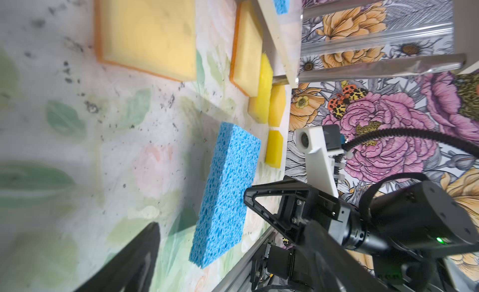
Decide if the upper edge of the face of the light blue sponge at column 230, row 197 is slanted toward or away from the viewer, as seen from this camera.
toward

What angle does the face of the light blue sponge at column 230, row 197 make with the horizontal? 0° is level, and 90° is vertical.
7°

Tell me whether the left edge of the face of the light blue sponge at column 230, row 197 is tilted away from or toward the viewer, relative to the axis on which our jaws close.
toward

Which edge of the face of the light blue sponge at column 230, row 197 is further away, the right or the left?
right

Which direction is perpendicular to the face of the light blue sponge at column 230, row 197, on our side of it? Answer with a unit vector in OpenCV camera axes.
(0.85, 0.16, -0.50)

